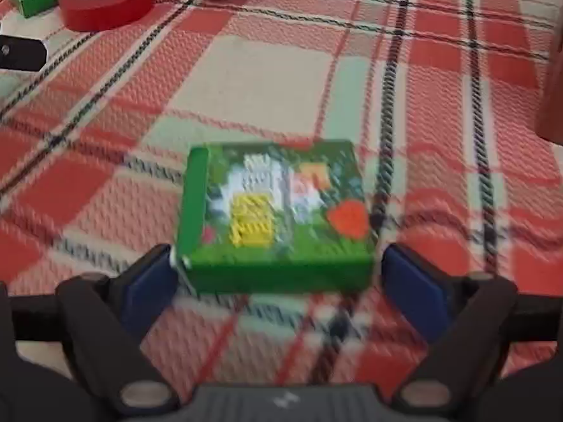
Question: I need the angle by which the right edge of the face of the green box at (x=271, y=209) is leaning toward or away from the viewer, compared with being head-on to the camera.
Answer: 4° toward.

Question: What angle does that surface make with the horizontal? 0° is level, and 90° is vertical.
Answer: 3°.

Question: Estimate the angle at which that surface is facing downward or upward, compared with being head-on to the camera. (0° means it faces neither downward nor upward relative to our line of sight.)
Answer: 39° up.

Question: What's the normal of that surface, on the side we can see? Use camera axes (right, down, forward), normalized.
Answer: (-0.04, -0.62, -0.78)

